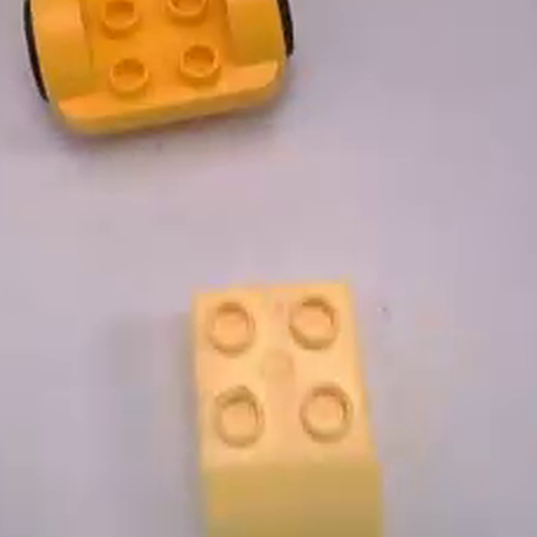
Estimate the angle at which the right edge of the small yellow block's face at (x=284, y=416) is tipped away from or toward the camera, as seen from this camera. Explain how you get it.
Normal (right, down, forward): [0.01, -0.24, -0.97]
Result: 2° away.
